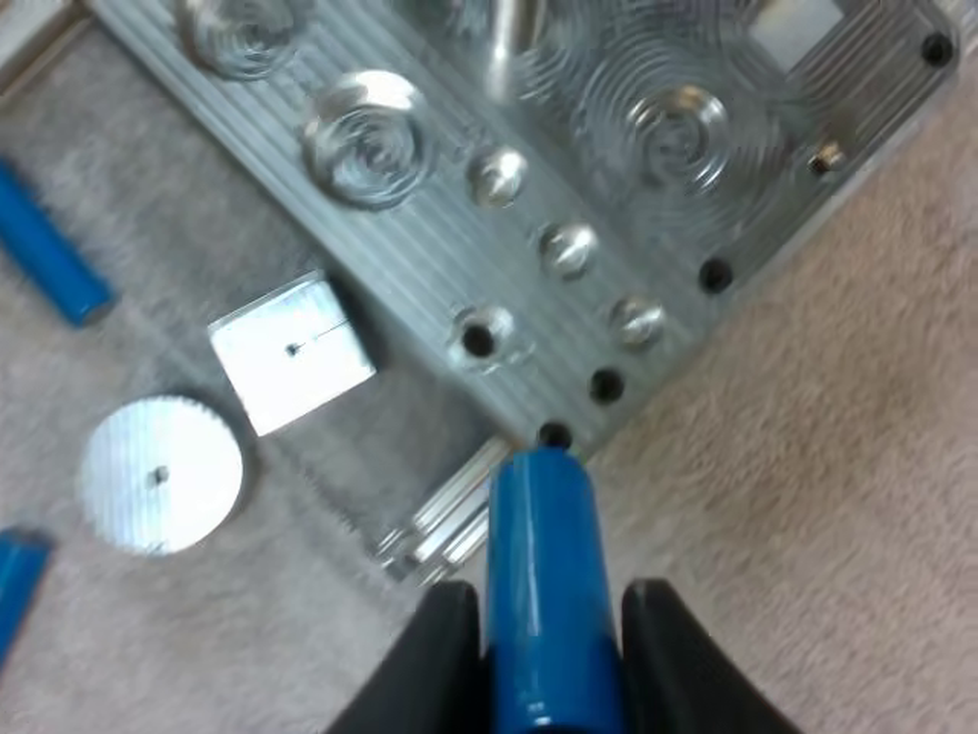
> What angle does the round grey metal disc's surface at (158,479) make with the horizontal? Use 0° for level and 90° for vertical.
1°
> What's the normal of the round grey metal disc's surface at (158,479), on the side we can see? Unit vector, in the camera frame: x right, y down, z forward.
[0.04, -0.03, -1.00]
